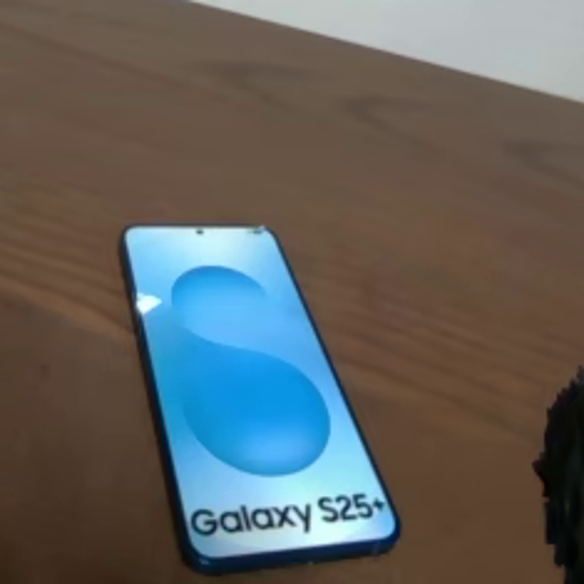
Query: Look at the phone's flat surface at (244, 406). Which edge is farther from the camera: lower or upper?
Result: The upper edge.
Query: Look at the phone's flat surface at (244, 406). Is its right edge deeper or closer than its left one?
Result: Deeper.
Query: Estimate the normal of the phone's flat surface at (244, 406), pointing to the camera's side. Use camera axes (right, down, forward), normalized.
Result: (0.27, -0.71, -0.65)
